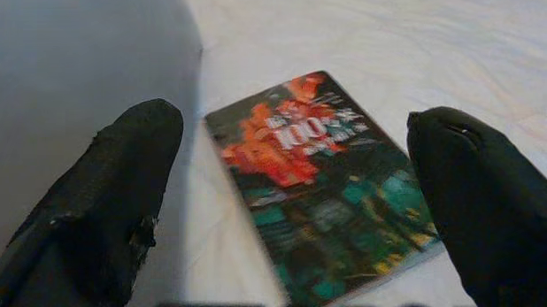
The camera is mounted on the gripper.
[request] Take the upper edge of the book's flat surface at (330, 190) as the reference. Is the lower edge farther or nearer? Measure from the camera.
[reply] nearer
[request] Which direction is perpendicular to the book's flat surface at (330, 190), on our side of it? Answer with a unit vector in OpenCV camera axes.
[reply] [-0.03, -0.61, -0.79]
